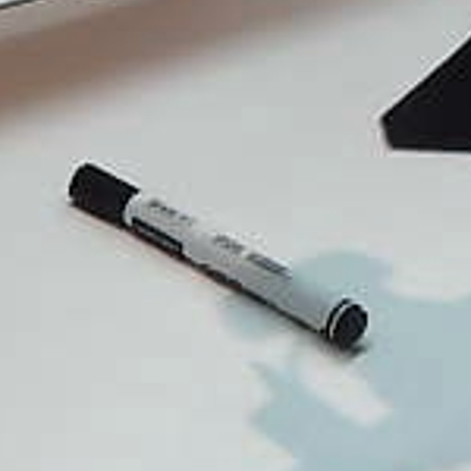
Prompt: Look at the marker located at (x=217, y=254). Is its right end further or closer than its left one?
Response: closer

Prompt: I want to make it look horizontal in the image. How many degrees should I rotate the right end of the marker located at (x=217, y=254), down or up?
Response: turn it up by 28°

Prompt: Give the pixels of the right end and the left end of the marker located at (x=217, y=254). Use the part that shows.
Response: (x=364, y=330) and (x=71, y=177)

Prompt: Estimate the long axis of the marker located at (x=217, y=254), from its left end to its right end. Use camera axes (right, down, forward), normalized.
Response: (0.76, 0.39, -0.53)

